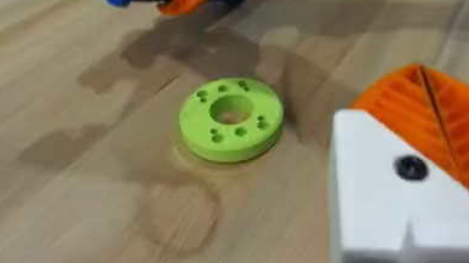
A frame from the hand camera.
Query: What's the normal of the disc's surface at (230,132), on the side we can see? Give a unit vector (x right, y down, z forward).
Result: (-0.09, -0.68, -0.73)
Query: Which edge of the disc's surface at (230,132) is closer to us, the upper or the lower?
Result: the lower edge
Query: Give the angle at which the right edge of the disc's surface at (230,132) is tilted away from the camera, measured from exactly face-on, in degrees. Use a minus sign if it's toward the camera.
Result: -7
